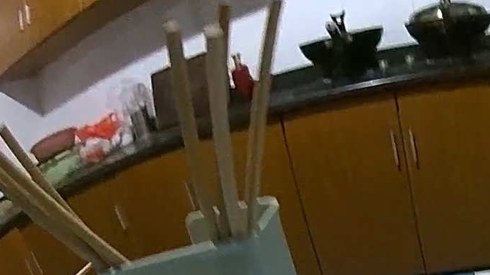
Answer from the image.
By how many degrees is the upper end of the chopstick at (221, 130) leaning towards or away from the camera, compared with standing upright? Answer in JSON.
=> {"direction": "towards", "degrees": 28}
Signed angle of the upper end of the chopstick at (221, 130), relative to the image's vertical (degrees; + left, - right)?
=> 6
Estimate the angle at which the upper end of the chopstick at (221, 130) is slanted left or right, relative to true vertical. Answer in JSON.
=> {"direction": "right", "degrees": 8}
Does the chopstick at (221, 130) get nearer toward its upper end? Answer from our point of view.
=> Yes
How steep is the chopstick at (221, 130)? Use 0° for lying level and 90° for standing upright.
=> 61 deg
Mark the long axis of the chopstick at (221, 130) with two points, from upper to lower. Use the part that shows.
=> (215, 24) and (236, 236)
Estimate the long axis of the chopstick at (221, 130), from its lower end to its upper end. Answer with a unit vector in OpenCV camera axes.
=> (-0.09, -0.83, -0.55)
